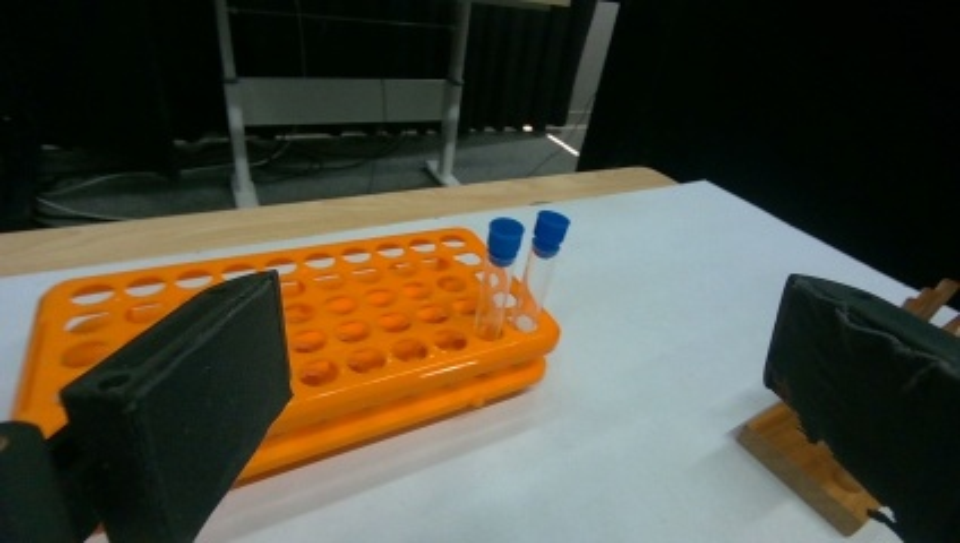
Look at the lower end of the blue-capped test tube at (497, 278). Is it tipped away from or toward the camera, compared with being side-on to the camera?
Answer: away
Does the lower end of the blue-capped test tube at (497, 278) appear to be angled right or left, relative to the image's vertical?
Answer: left
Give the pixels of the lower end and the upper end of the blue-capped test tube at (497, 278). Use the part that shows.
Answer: (485, 339) and (508, 218)
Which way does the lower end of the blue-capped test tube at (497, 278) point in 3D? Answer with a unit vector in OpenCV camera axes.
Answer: x=-0.12, y=0.75, z=0.65
